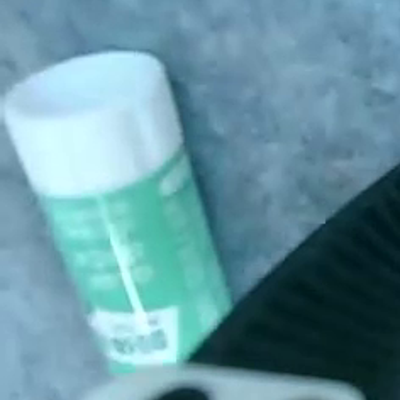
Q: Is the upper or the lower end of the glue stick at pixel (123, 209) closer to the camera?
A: upper
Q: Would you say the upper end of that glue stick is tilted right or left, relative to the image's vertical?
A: left
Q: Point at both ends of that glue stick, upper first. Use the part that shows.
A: (69, 59) and (179, 361)
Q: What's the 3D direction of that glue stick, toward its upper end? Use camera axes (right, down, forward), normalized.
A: [-0.27, -0.80, -0.53]
